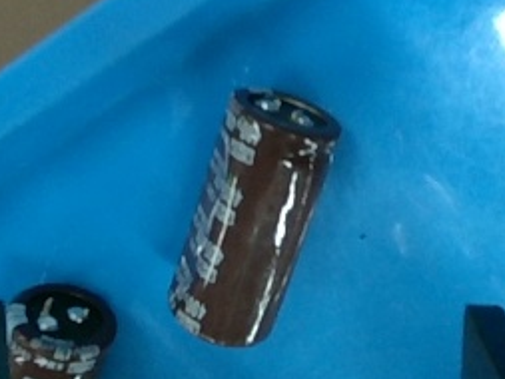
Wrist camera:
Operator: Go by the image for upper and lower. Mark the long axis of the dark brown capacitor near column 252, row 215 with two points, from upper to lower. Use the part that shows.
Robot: column 293, row 96 and column 208, row 340
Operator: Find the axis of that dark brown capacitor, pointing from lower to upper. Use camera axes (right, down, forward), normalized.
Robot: (0.30, -0.87, -0.39)
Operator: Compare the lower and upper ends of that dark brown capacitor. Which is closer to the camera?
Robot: the upper end
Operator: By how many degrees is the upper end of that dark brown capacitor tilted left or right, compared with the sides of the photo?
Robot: 19 degrees right
